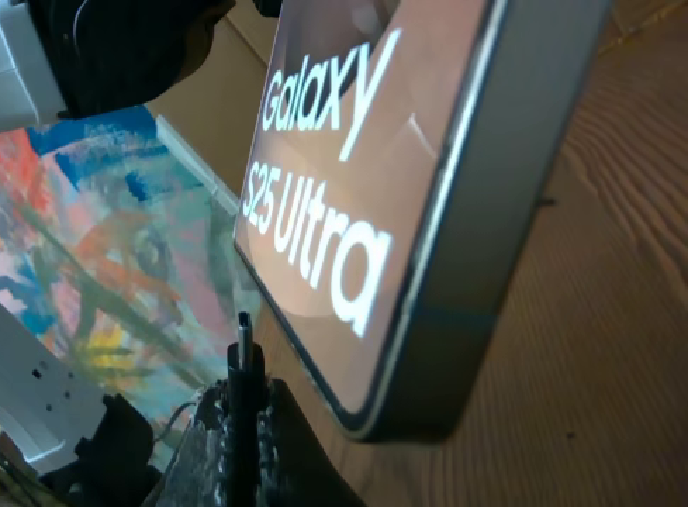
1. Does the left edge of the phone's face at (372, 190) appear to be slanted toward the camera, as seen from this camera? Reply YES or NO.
NO
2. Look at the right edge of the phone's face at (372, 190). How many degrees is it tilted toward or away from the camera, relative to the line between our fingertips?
75° toward.
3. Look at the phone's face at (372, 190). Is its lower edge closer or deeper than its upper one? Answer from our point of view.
Closer.
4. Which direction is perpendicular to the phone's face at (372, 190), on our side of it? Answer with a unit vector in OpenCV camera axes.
x=-0.90, y=-0.17, z=-0.41
